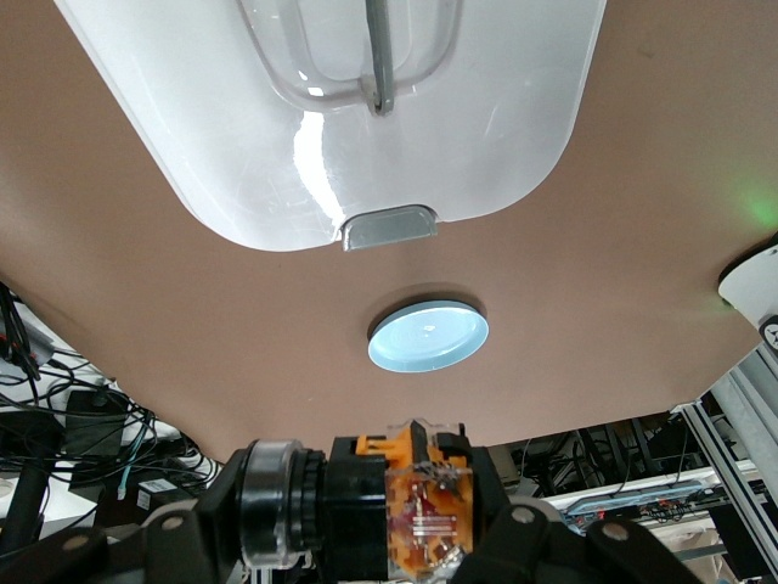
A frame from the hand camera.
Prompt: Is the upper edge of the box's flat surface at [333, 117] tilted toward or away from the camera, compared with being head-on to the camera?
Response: Toward.

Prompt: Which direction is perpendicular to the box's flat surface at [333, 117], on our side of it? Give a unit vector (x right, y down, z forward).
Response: [0.16, 0.79, -0.60]

